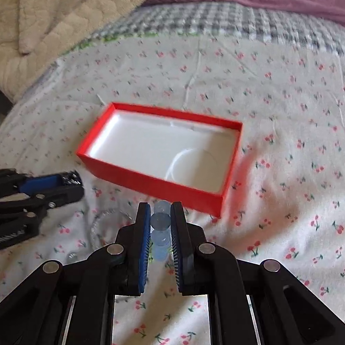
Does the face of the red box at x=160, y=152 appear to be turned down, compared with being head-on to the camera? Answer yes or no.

No

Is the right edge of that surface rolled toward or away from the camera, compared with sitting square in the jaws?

Toward

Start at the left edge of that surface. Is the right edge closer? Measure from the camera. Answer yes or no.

Yes

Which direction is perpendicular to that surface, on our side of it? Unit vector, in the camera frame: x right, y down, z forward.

(-0.17, -0.44, -0.88)

